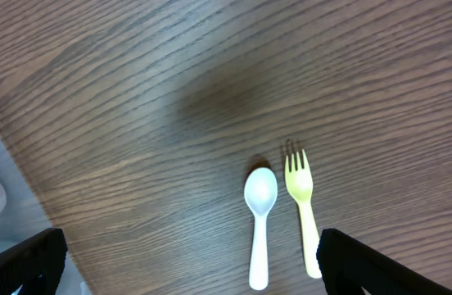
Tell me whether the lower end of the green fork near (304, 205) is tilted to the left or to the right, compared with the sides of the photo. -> right
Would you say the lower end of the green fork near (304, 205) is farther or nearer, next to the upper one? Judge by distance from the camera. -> farther
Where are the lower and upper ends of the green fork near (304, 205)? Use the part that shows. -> (315, 278) and (293, 140)
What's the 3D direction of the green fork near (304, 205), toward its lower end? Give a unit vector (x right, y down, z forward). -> (0.22, 0.93, 0.30)
